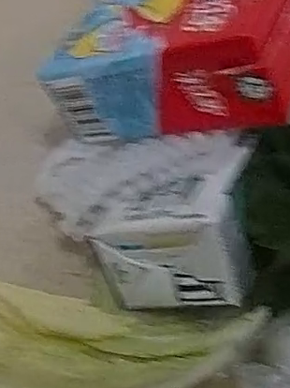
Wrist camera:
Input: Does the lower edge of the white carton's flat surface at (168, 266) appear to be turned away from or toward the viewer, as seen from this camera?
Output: Away
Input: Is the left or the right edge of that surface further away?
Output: Left
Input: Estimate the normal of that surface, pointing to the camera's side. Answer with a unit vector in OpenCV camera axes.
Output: [-0.39, 0.46, -0.80]
